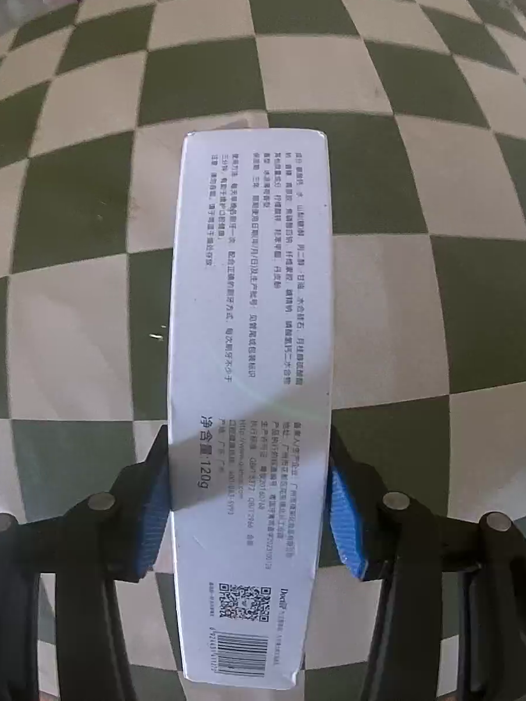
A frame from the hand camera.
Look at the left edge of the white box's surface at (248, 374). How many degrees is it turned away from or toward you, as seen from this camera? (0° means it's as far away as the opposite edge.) 5 degrees away.
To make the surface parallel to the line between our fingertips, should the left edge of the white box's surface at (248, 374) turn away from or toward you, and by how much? Turn it 6 degrees toward me.
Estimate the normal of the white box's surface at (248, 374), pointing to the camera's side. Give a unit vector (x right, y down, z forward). x=-0.05, y=-0.02, z=-1.00
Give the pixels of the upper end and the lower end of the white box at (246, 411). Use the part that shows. (252, 127) and (240, 689)
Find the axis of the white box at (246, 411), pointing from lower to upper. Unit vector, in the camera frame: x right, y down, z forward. x=0.02, y=-1.00, z=0.01
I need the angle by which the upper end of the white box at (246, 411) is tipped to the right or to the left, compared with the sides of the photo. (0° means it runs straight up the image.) 1 degree right.
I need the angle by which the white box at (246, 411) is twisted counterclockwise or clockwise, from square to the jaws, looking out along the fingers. 1 degree CW.
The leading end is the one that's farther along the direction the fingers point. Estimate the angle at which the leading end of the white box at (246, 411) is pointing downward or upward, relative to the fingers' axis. 72 degrees up.
